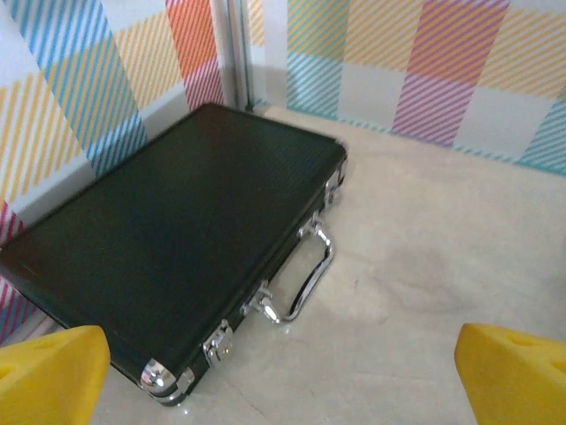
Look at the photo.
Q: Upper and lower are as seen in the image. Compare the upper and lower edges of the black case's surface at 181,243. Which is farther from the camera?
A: the upper edge
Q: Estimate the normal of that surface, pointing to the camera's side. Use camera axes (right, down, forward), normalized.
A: [-0.01, -0.68, -0.73]
